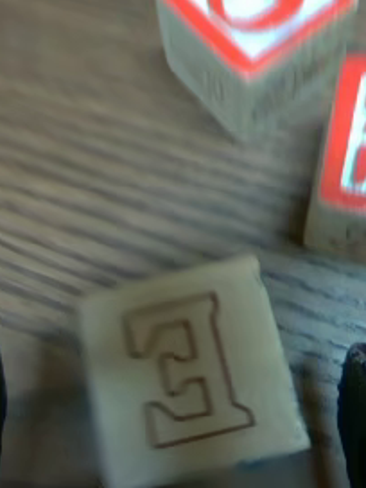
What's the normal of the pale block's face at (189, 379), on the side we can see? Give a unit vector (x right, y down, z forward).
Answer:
(-0.08, -0.25, -0.96)
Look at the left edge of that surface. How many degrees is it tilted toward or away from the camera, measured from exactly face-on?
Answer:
away by 4 degrees
